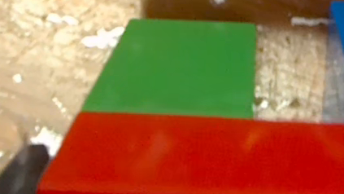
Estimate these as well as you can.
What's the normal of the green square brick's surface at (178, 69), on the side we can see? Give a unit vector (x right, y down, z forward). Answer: x=0.01, y=-0.86, z=-0.52
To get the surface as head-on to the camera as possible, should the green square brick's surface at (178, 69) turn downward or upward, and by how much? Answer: Turn it 61° down.
